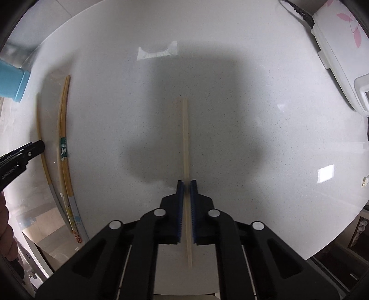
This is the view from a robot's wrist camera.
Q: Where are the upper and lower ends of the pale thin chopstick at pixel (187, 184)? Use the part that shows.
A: (184, 97) and (189, 268)
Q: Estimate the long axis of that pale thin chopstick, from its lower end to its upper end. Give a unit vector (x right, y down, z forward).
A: x=-0.03, y=-1.00, z=-0.03
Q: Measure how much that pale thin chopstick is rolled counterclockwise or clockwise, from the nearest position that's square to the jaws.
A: counterclockwise by 2 deg
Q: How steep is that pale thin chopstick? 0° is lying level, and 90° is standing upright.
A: 0 deg
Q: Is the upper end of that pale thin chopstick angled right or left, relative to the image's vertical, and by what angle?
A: left by 2 deg
